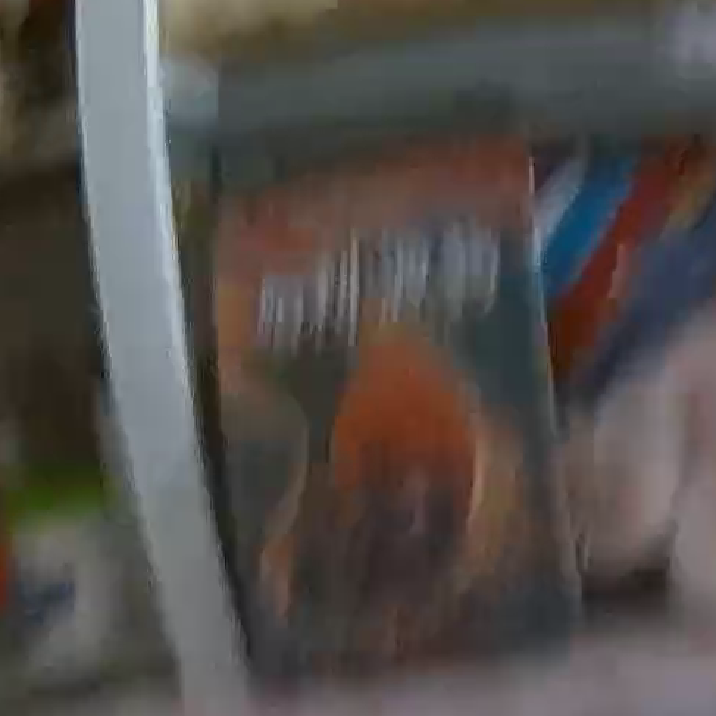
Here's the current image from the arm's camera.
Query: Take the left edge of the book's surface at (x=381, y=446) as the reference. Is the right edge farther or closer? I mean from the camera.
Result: closer
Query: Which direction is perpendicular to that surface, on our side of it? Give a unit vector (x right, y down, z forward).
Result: x=-0.32, y=-0.17, z=-0.93
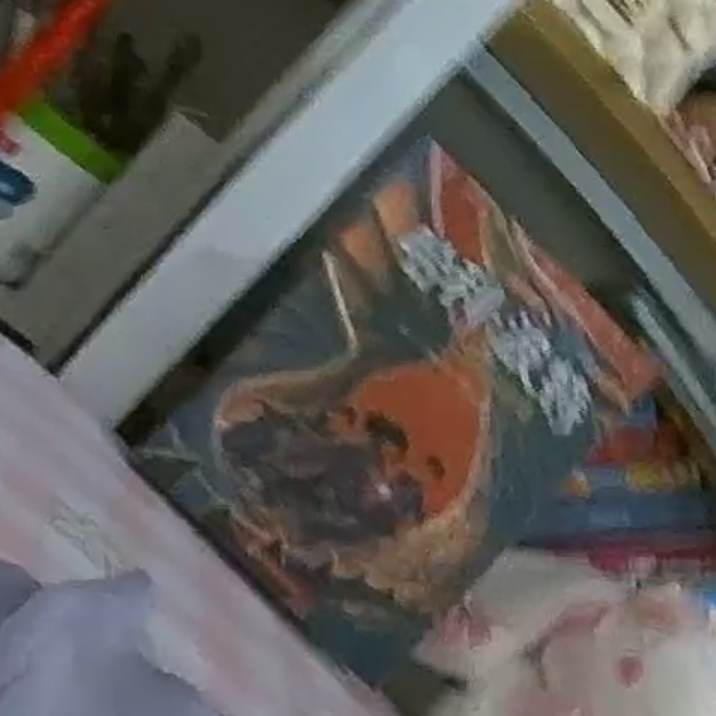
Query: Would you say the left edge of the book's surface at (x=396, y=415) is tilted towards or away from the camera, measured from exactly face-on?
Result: towards
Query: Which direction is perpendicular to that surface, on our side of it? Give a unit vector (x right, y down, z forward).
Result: x=0.16, y=-0.15, z=-0.98
